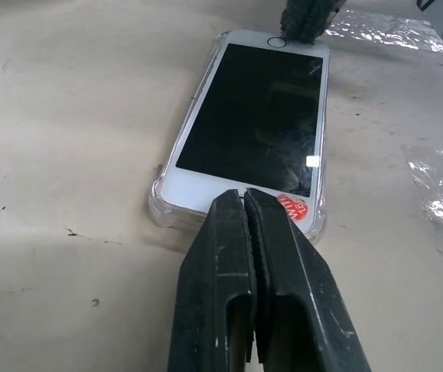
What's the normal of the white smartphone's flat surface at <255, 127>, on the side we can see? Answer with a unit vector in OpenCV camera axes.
[0.06, -0.57, -0.82]
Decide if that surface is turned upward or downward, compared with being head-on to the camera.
up
